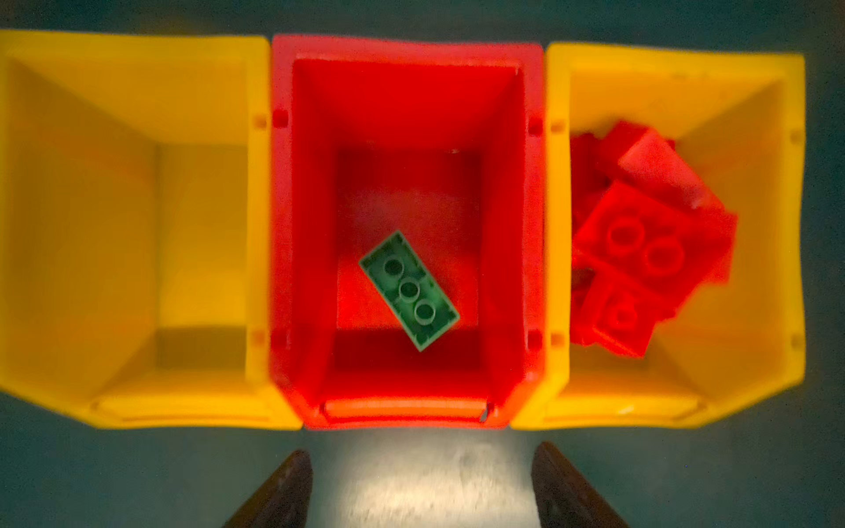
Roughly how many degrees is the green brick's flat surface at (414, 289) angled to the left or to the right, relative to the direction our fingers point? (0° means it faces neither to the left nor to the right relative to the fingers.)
0°
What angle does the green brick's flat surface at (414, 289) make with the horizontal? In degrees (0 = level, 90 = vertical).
2°
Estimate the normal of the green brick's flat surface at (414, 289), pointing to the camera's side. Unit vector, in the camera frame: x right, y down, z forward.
(0.03, -0.07, -1.00)
